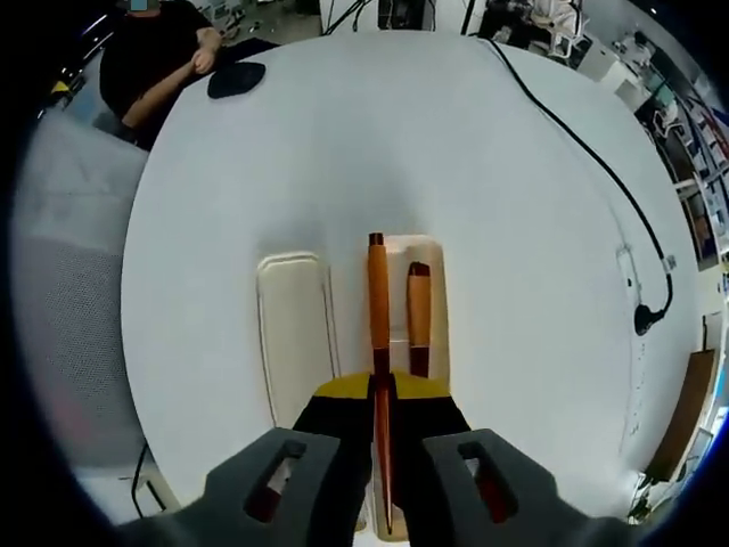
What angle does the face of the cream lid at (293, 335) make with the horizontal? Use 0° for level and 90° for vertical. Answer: 1 deg.
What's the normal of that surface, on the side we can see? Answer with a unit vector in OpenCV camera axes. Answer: (-0.05, -0.21, -0.98)
